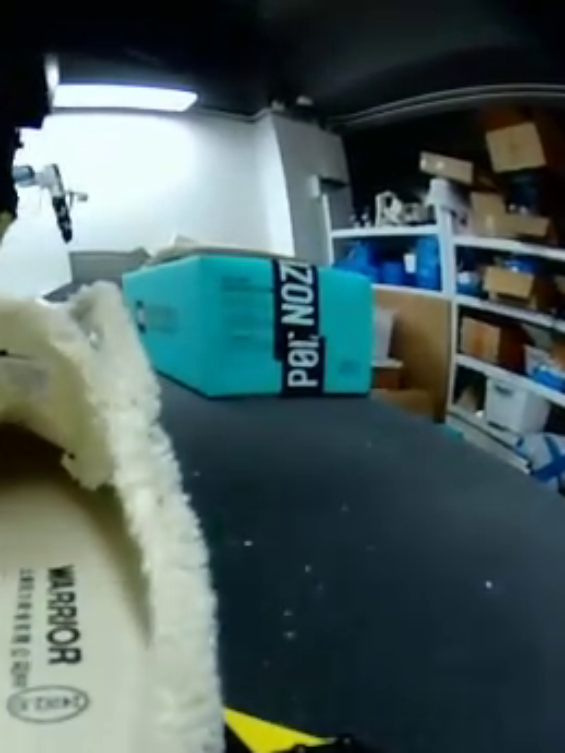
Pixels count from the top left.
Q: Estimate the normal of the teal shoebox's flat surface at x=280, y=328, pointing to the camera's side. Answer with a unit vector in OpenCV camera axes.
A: x=0.51, y=0.19, z=-0.84
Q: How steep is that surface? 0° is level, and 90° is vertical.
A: 88°.
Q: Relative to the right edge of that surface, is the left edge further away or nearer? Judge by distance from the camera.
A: Nearer.
